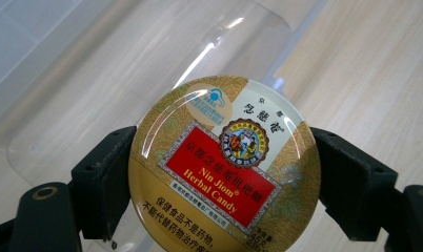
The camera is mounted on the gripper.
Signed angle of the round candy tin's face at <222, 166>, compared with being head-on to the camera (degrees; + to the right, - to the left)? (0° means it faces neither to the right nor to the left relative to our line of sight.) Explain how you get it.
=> Normal (right, down, forward): [0.04, -0.08, -1.00]
Result: 5
